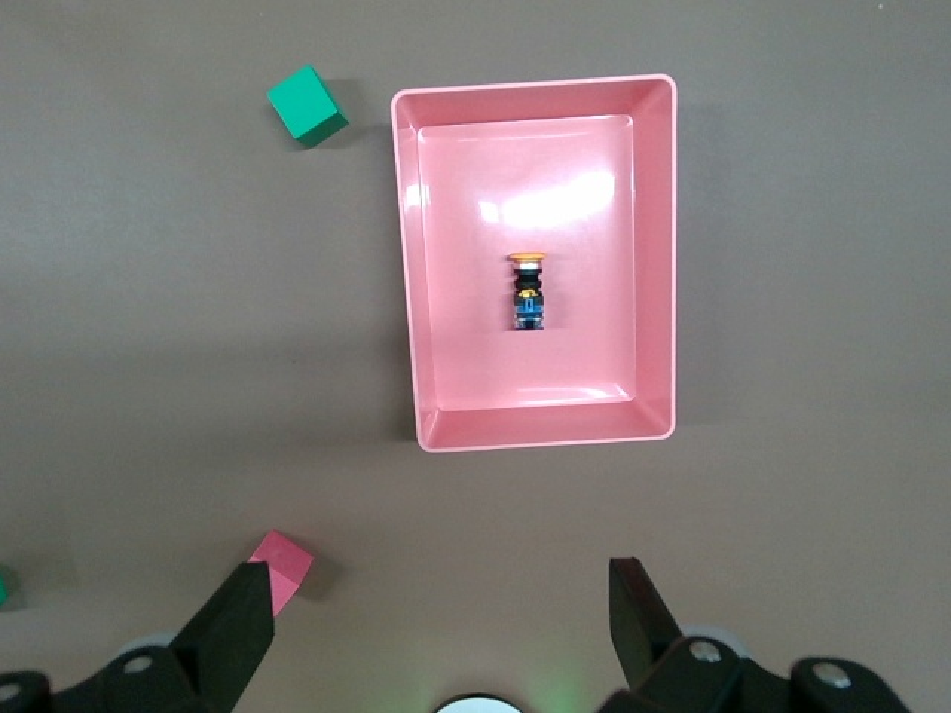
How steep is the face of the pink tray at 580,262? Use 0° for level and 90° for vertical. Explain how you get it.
Normal (right, down, forward): [-0.02, 0.20, -0.98]
Up: [-0.01, 0.19, -0.98]
Result: 1 degree
